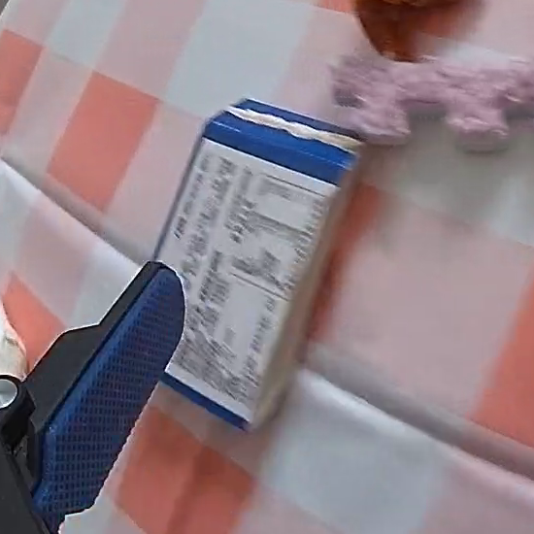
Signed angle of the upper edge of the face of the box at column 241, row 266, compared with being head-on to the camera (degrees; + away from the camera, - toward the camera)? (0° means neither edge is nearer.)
6
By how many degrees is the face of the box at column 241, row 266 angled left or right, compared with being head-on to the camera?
30 deg left.
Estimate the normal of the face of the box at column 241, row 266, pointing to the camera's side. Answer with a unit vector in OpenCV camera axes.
(-0.47, -0.09, -0.88)
